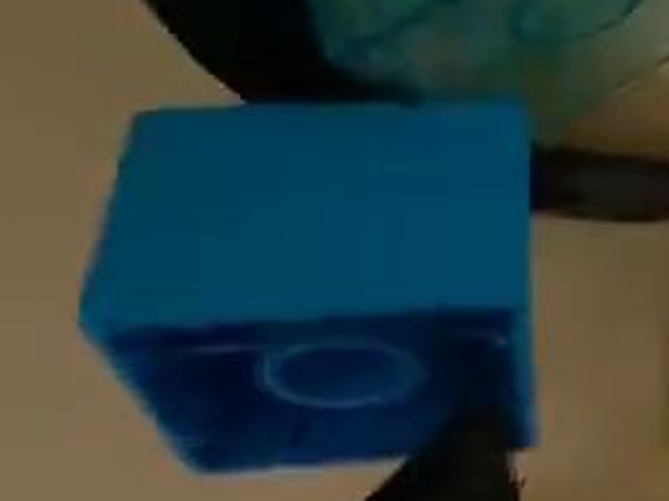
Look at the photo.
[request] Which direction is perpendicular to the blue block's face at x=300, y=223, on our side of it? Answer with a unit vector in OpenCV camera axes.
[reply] x=-0.24, y=-0.41, z=-0.88
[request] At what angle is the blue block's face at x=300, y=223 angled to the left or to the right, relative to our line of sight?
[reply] left by 17 degrees
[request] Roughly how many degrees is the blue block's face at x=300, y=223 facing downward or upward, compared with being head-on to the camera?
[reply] up by 27 degrees
